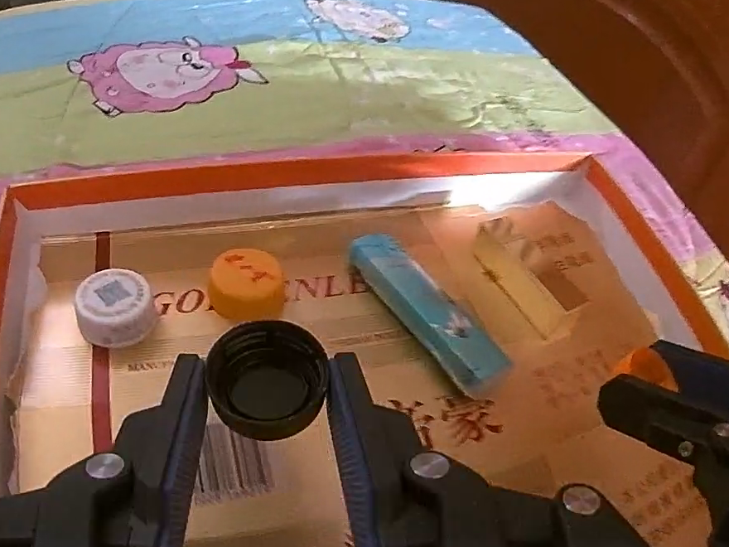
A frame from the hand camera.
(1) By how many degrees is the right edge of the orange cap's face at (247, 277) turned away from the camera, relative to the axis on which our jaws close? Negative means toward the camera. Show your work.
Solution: Normal (right, down, forward): (0.18, -0.65, -0.74)
Line between the fingertips: (0.98, 0.00, 0.20)
Result: 2
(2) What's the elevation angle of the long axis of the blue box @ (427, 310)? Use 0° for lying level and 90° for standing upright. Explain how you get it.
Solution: Ends: upper (359, 235); lower (492, 385)
Axis, lower to upper (right, down, forward): (-0.56, -0.65, 0.52)
Up: (0.21, -0.65, -0.73)
Result: 4 degrees
